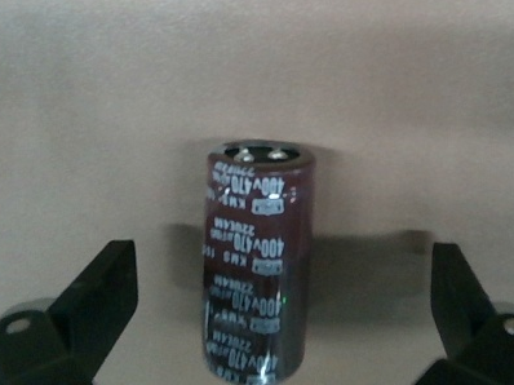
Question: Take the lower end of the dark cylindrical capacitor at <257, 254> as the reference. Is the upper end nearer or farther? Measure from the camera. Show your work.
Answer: Ends: upper <259, 141>; lower <255, 384>
Axis, lower to upper (right, down, forward): x=0.01, y=-0.95, z=-0.32
Result: Nearer.

